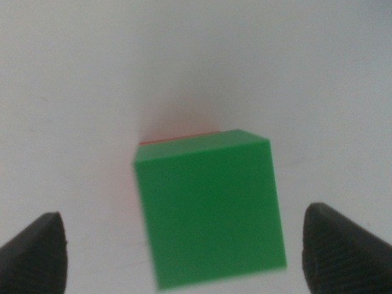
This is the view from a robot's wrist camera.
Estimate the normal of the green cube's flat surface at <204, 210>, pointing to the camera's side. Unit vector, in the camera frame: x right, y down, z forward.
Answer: (0.12, 0.14, -0.98)
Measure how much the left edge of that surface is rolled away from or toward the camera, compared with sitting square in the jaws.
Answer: toward by 4 degrees
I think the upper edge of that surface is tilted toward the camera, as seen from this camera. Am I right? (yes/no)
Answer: yes
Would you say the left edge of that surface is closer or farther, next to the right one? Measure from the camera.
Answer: closer
